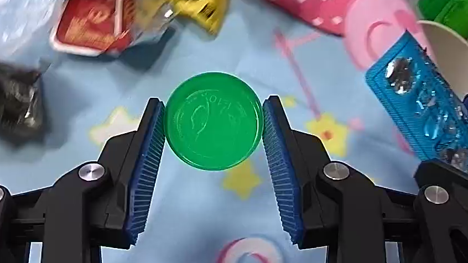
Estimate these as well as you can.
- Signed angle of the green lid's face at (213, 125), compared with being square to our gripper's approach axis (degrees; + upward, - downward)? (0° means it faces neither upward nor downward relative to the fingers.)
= 39
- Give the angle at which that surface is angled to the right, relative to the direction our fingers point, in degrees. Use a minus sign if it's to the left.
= -1
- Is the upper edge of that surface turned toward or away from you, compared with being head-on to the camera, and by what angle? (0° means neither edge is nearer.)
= 7 degrees away from me.
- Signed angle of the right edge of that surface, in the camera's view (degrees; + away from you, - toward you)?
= 0
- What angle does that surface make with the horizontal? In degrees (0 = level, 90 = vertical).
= 13 degrees.
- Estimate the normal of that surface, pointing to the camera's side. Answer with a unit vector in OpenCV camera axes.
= x=0.05, y=-0.11, z=-0.99
